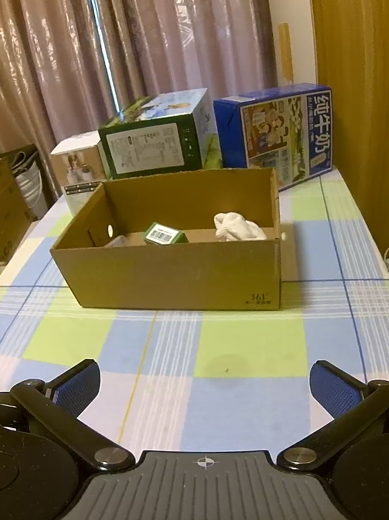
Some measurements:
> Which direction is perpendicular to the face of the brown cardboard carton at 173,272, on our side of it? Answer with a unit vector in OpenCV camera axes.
[-0.16, 0.65, -0.74]
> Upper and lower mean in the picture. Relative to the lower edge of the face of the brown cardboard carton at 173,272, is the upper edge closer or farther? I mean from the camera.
closer
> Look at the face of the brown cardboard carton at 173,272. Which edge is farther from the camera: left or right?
left
